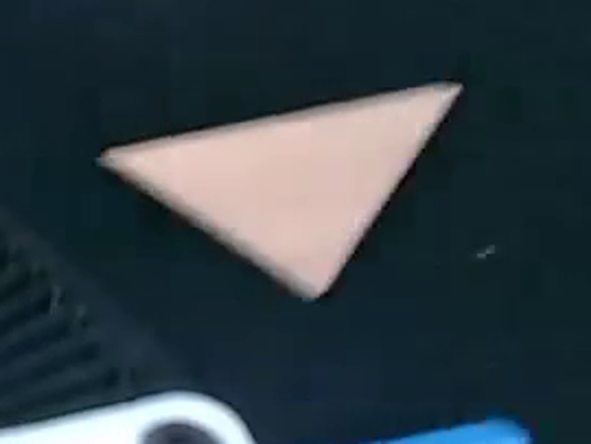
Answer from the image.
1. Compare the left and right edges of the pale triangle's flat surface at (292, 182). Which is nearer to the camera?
Left
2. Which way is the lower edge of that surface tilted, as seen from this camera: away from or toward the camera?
Away
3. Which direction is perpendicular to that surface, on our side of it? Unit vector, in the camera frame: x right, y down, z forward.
(0.36, 0.19, -0.91)
